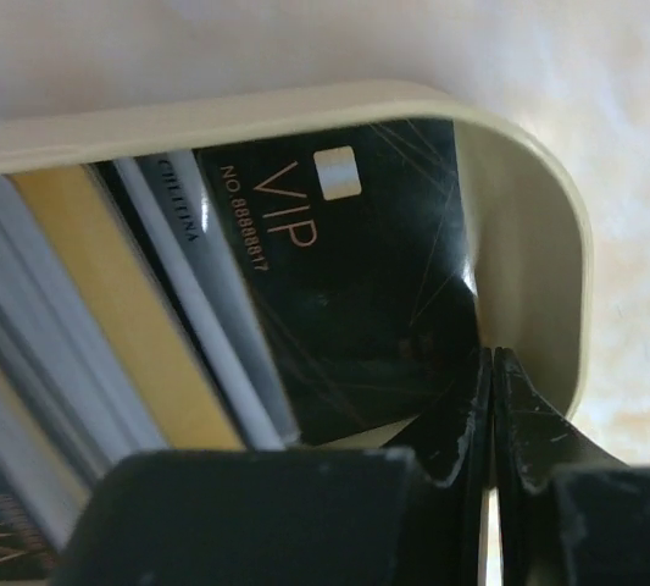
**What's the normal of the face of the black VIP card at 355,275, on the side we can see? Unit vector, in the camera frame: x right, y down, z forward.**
(0.07, 0.41, -0.91)

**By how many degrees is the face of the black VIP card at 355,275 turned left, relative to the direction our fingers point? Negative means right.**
-22

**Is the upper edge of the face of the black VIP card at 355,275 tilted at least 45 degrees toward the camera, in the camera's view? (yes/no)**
No.

